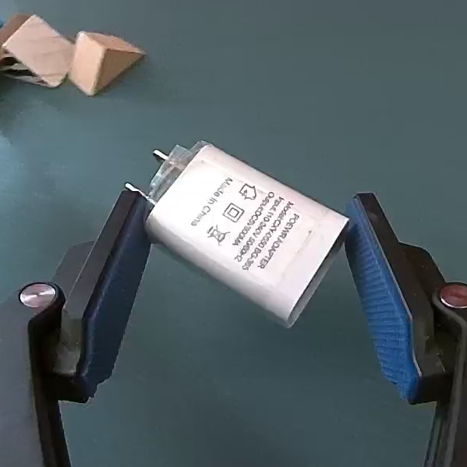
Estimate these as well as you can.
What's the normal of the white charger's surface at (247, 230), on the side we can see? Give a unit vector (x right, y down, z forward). [-0.09, -0.31, -0.95]
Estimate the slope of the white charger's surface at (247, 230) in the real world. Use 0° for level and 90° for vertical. 13°.
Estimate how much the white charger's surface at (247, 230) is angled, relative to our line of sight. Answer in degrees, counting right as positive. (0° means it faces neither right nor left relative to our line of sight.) -4
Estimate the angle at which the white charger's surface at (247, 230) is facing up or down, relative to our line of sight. 18° up.
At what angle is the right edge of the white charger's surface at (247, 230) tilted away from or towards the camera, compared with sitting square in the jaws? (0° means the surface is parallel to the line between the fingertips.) 4° towards.
